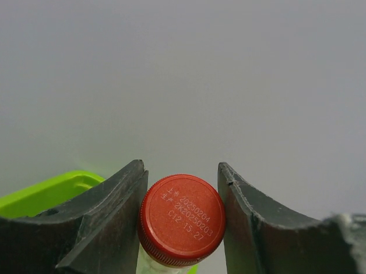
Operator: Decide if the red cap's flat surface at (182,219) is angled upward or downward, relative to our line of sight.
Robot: Up.
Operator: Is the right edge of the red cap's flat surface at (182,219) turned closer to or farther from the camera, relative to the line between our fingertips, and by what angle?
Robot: Farther by 14 degrees.
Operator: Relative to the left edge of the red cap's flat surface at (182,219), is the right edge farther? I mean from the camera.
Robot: Yes.
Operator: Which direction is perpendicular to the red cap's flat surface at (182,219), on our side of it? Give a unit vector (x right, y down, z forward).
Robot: [0.21, -0.52, -0.83]
